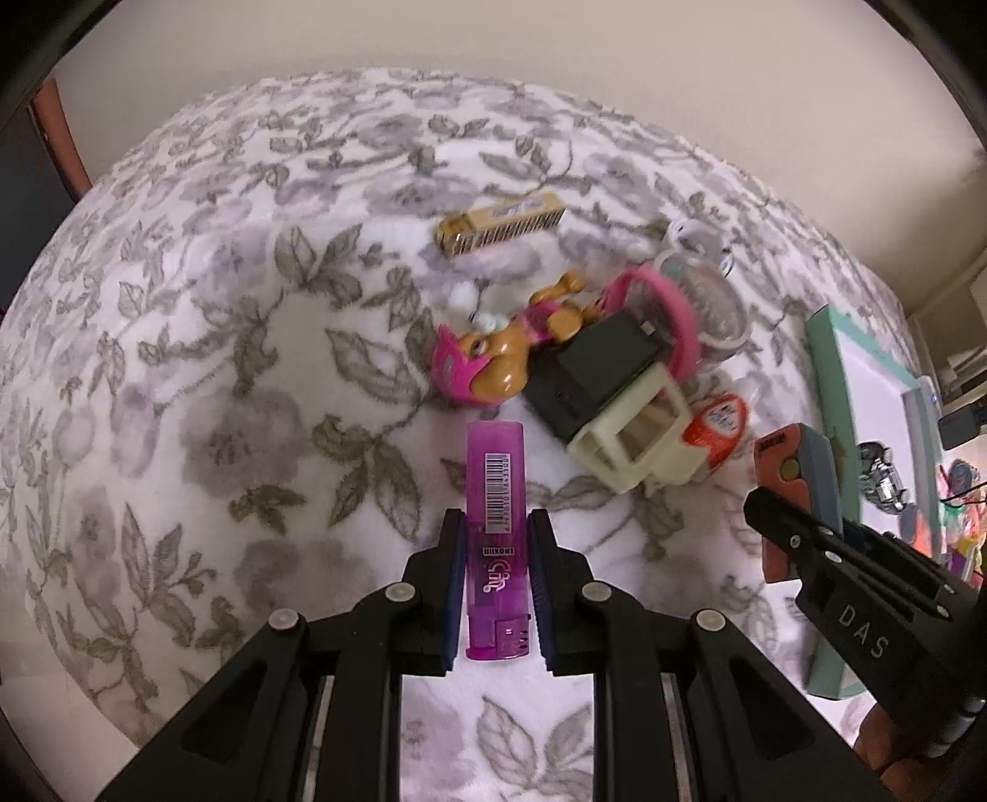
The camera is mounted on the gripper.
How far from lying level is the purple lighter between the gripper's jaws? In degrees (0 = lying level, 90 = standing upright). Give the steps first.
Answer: Ends: upper (491, 420); lower (502, 659)
Axis, lower to upper (right, down, forward): (-0.05, -0.93, 0.36)
Up: (0.12, -0.38, -0.92)
Result: 2°
